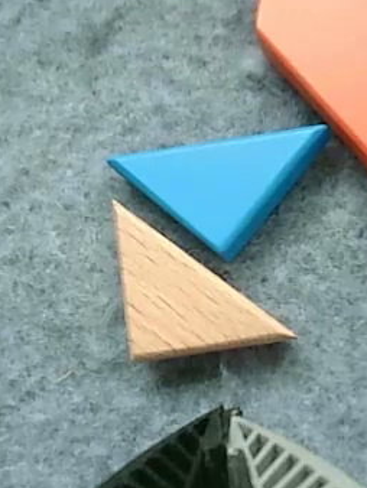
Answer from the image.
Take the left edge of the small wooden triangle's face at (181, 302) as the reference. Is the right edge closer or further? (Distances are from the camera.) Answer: Closer
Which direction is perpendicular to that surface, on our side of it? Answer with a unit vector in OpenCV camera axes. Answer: [-0.26, -0.21, -0.94]
